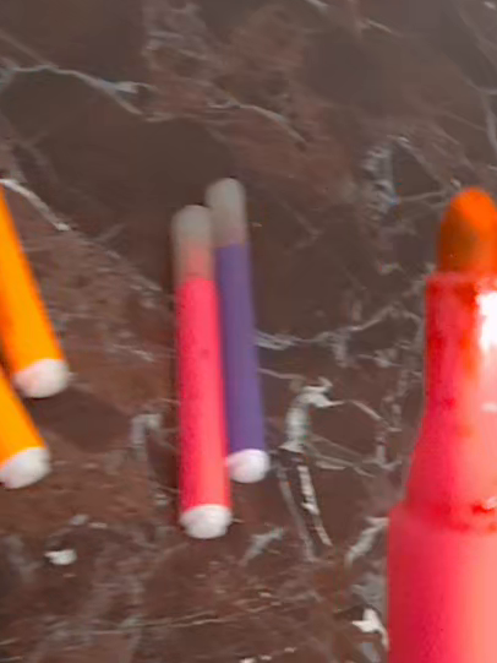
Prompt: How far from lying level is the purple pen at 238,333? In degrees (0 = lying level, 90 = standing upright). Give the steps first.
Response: Ends: upper 226,179; lower 249,482
Axis, lower to upper (right, down, forward): (-0.06, -0.79, 0.62)
Up: (0.43, -0.57, -0.70)
Result: 0 deg

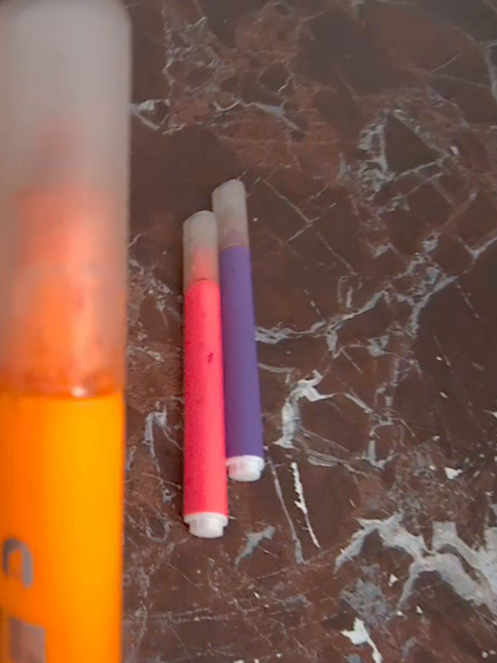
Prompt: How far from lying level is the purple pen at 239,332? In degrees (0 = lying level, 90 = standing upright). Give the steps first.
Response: Ends: lower 247,481; upper 230,179
Axis, upper to lower (right, down, forward): (0.07, 0.86, -0.50)
Up: (0.50, -0.47, -0.73)
Result: 0 deg

